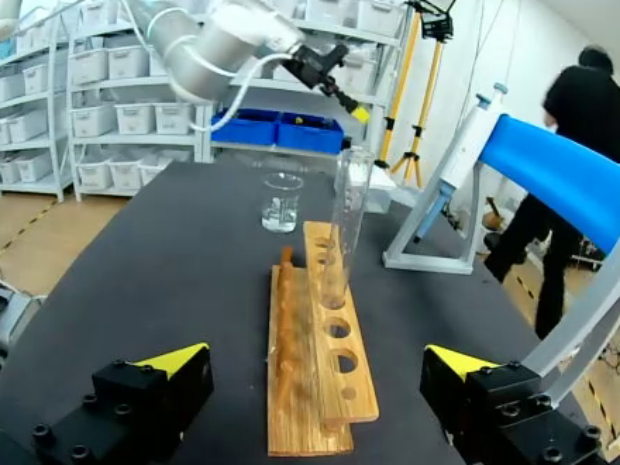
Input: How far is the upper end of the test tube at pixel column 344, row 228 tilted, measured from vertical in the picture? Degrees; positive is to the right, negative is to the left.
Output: 11
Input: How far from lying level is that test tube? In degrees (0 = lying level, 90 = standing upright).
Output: 87°
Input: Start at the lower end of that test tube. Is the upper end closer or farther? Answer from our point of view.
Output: Closer
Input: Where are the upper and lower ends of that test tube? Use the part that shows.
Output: column 359, row 147 and column 329, row 308
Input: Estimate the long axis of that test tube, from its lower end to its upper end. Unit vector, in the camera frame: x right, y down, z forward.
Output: x=0.10, y=-0.85, z=-0.52
